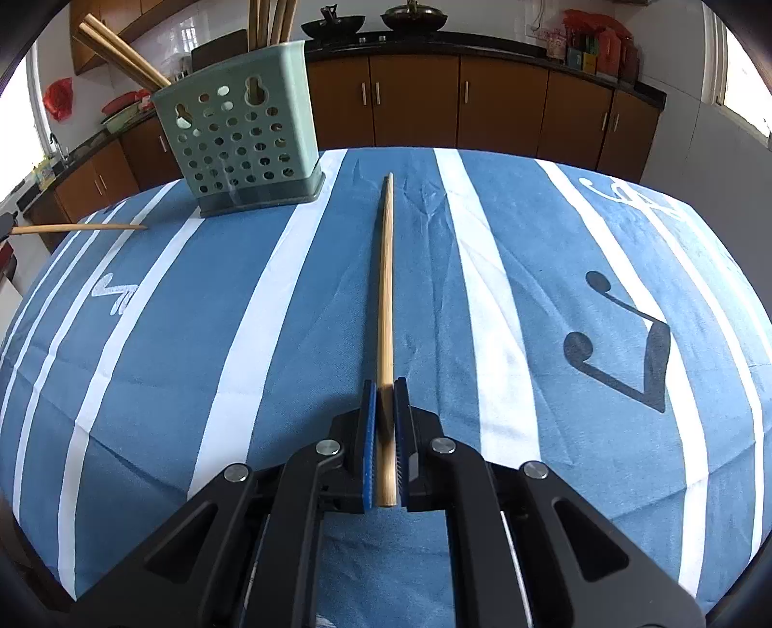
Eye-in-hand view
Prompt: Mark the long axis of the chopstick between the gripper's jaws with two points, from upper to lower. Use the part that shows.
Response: x=387, y=173 and x=385, y=506

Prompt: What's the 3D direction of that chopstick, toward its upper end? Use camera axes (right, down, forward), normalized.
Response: x=0.01, y=-0.75, z=0.66

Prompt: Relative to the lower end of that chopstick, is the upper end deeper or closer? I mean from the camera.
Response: Deeper

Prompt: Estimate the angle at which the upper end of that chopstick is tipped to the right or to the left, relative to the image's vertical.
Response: 0 degrees

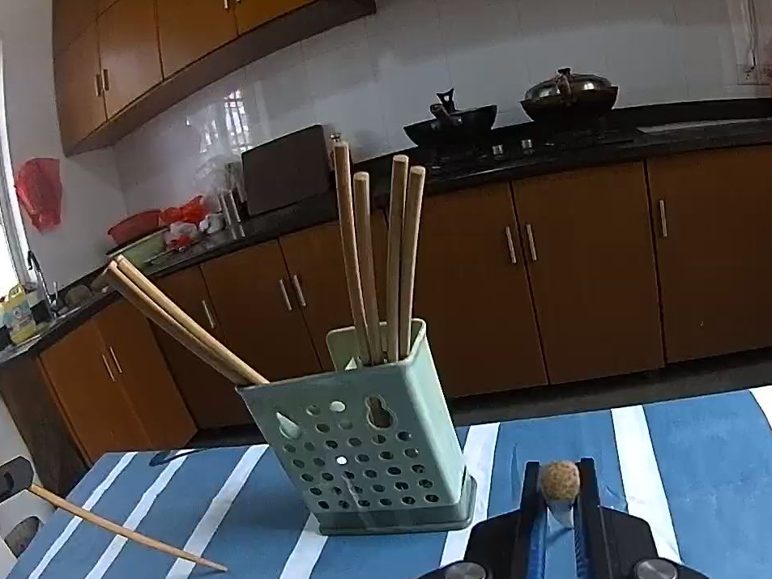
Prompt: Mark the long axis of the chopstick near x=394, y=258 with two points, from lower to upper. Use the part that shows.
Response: x=393, y=361 and x=400, y=154

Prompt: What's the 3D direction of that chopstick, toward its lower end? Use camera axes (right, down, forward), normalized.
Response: x=0.00, y=0.79, z=0.61

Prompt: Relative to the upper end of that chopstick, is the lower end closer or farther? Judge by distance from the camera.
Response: Farther

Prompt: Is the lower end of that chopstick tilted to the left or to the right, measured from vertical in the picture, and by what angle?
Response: 2 degrees to the left

